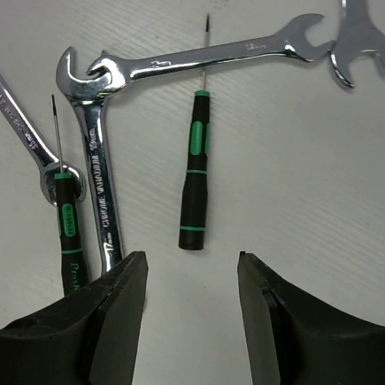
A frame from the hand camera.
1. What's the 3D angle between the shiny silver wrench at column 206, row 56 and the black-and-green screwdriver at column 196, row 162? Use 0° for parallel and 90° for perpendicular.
77 degrees
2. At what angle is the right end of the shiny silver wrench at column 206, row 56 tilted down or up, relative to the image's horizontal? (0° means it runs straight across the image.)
up by 10 degrees
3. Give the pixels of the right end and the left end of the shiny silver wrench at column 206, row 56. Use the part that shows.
column 333, row 34 and column 88, row 78
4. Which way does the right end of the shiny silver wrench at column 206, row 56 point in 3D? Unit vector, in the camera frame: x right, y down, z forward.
[0.99, -0.16, -0.05]
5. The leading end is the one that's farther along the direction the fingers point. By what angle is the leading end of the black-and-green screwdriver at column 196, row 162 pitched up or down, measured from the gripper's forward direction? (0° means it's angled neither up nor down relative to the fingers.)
up by 42 degrees
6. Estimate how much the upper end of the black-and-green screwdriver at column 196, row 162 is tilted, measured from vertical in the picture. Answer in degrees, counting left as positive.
-4
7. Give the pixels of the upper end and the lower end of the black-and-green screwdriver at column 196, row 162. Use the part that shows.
column 203, row 68 and column 190, row 250
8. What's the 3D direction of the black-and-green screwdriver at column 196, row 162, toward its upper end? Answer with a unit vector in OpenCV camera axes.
[0.07, -1.00, 0.04]
